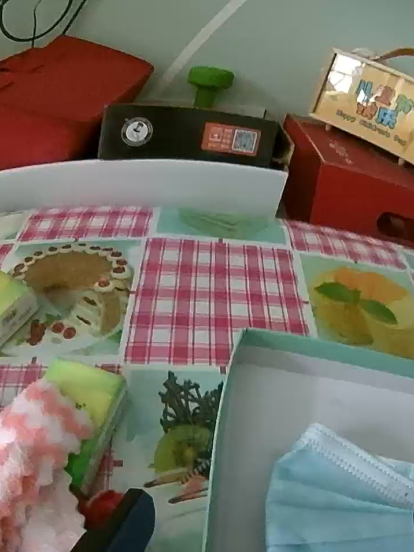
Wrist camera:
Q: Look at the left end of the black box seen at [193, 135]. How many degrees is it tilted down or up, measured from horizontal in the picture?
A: up by 6 degrees
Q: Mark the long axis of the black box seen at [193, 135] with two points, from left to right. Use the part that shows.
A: [99, 131] and [286, 150]
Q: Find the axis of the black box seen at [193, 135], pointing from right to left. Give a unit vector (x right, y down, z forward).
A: [-0.98, -0.06, -0.19]
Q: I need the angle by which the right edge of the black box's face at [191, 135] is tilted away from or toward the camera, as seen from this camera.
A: away by 6 degrees
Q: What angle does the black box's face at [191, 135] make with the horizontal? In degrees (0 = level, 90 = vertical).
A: 70 degrees
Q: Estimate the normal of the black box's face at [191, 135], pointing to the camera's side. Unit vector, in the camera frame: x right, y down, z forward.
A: [0.15, 0.35, -0.92]
